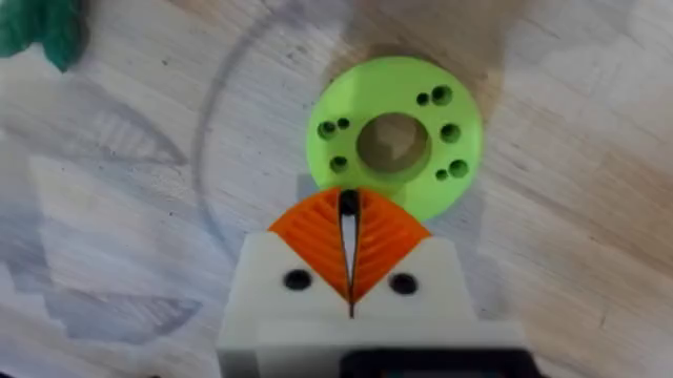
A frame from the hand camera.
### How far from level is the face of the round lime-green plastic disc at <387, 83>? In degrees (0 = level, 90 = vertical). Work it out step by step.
Normal (right, down, forward): [-0.06, 0.37, -0.93]
Up: [-0.06, 0.37, -0.93]
Result: 0°

